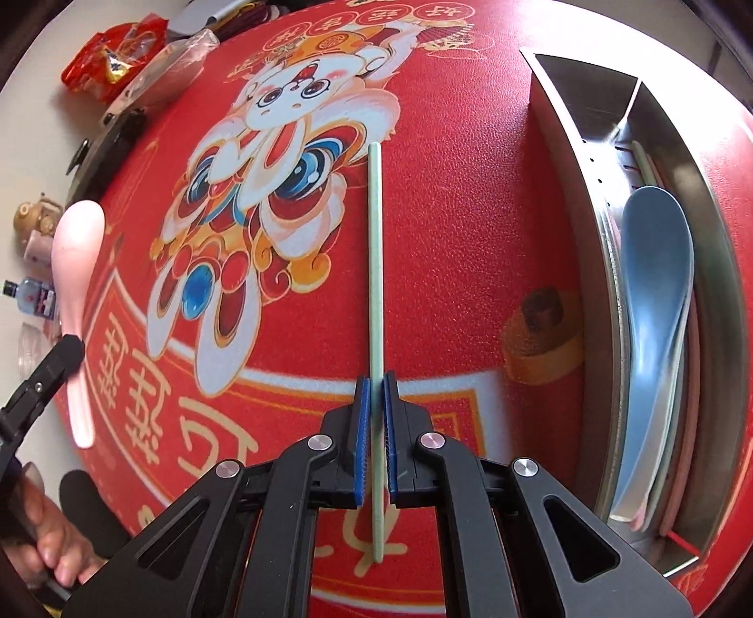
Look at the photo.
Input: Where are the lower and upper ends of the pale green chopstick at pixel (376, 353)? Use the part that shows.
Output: (378, 562) and (374, 142)
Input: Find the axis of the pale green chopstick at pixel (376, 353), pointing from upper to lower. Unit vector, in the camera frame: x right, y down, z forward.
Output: (0.01, 0.97, -0.23)
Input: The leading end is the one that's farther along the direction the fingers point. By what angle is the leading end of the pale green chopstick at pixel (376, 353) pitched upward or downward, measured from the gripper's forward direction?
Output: Up by 63°
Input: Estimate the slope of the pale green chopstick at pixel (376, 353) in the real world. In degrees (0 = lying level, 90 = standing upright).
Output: 0°
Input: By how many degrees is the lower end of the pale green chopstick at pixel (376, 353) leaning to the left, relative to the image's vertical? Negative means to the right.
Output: -1
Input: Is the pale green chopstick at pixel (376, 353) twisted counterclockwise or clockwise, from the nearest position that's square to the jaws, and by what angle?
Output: CCW by 1°
